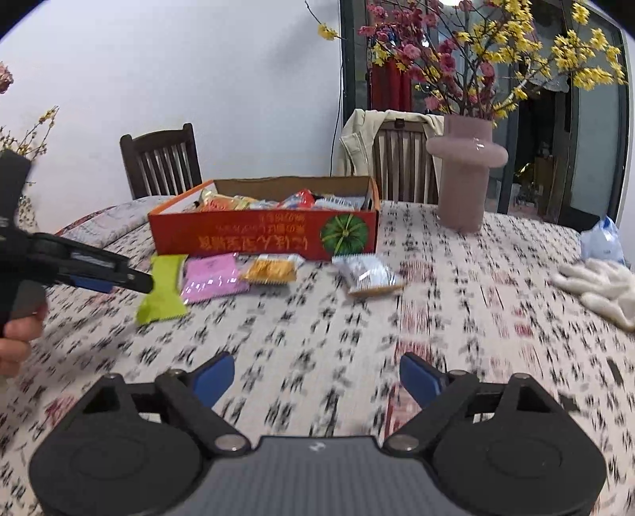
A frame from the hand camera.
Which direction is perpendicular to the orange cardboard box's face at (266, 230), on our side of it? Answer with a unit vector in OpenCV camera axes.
x=-0.15, y=0.48, z=-0.87
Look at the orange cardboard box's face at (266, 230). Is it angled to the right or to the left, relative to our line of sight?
Left.
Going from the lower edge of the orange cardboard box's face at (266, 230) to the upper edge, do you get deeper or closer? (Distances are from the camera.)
Closer.
